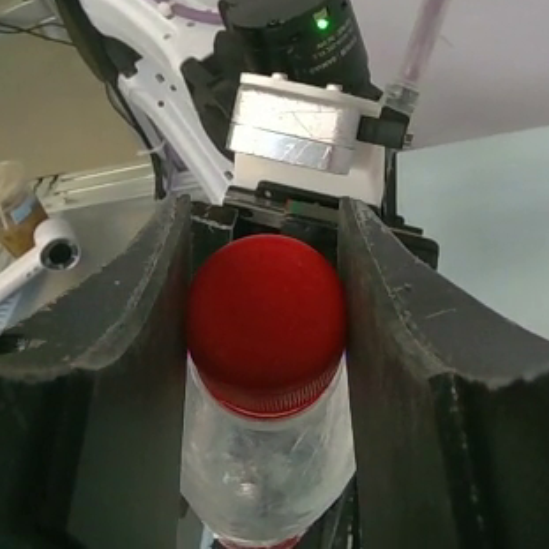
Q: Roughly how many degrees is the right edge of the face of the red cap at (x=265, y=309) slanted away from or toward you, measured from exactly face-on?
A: Away from me by 3°.
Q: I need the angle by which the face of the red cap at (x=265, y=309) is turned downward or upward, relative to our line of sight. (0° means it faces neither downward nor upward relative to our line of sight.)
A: Upward by 21°.
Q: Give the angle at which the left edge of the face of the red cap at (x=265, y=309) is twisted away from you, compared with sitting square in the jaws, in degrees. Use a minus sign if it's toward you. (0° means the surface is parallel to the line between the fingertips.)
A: -4
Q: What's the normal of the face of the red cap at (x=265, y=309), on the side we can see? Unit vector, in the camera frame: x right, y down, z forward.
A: (0.06, -0.40, -0.92)
